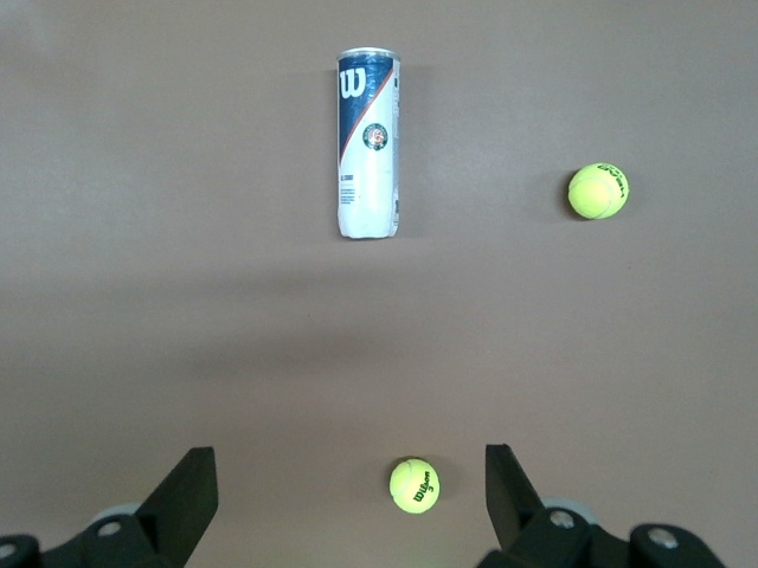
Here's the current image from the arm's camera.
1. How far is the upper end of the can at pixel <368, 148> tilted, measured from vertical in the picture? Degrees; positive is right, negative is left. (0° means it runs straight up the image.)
0
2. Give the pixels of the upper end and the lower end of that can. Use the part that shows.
<369, 47> and <368, 238>
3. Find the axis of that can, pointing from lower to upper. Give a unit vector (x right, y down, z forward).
[0.01, -0.98, -0.19]
